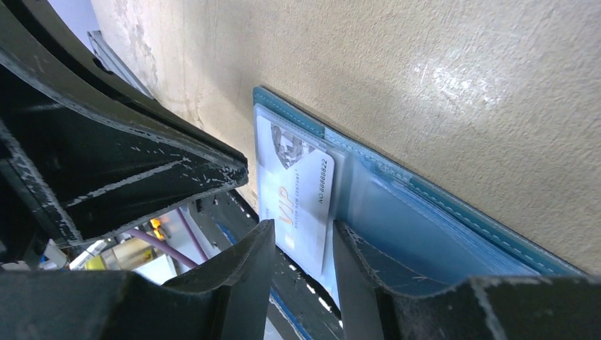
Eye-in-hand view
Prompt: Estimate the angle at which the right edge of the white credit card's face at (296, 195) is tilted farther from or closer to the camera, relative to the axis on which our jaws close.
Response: closer to the camera by 48 deg

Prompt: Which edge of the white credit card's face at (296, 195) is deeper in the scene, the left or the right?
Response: the left edge

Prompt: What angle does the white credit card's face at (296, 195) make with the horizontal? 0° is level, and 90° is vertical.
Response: 2 deg

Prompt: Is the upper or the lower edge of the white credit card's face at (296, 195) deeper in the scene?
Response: the lower edge

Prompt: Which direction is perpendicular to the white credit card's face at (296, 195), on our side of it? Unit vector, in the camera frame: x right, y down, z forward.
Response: (-0.75, 0.35, -0.55)

